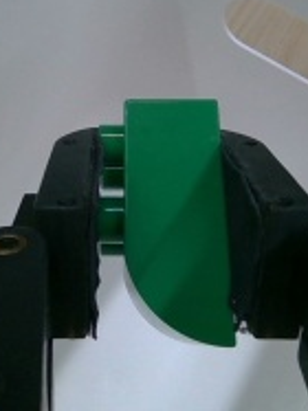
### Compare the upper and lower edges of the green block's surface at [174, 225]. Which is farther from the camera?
upper

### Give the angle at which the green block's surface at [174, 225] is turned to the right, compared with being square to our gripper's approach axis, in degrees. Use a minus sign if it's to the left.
-4

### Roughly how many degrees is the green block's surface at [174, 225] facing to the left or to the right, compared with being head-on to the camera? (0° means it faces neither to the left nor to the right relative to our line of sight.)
4° right

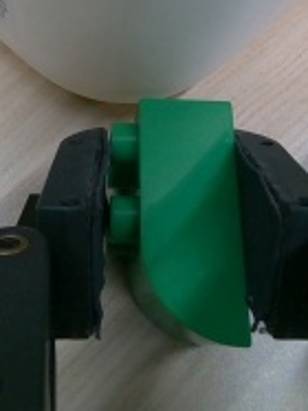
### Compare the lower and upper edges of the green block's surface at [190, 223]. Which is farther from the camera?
upper

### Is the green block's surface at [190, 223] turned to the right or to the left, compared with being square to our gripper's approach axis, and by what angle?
8° right

